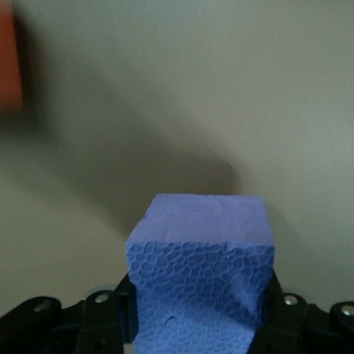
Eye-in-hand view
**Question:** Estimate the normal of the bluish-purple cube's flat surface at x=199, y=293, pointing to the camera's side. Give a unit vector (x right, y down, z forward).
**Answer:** [-0.14, 0.26, -0.96]

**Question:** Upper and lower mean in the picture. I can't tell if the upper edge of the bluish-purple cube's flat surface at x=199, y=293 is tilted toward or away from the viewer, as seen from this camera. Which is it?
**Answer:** Toward.

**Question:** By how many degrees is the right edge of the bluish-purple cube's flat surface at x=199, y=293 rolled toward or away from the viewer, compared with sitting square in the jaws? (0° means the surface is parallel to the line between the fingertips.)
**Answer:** 0 degrees.

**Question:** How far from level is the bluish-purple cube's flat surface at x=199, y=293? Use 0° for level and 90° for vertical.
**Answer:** 3 degrees.

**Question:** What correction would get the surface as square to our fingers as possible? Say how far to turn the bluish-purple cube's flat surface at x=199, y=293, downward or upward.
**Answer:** Turn it up by 7 degrees.

